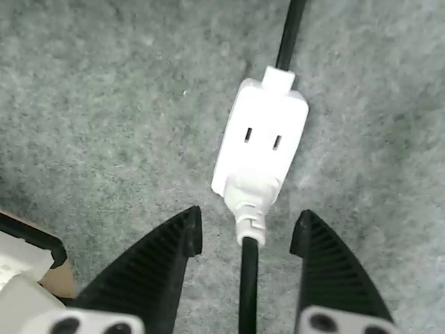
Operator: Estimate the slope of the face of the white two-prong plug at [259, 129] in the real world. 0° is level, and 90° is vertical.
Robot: 5 degrees
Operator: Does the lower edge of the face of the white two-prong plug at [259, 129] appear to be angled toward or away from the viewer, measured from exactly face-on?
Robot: away from the viewer
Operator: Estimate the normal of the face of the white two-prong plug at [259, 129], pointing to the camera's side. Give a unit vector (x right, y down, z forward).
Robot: (-0.03, 0.41, -0.91)
